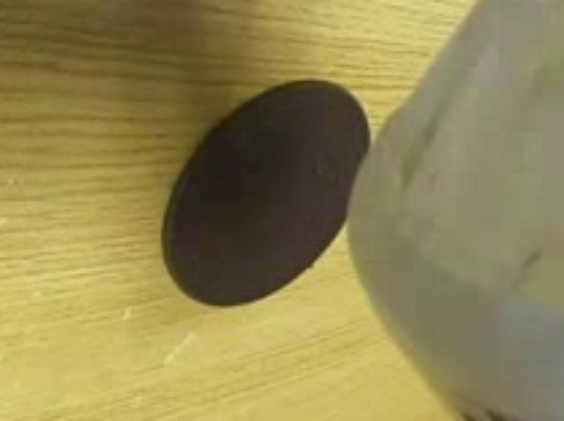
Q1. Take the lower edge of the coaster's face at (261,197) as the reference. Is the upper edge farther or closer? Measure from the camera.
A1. Closer

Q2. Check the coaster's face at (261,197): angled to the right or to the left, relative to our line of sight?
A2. To the right

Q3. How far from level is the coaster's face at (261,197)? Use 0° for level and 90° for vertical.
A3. 1 deg

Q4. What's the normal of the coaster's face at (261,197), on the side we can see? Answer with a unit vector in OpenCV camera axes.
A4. (0.72, 0.49, -0.50)

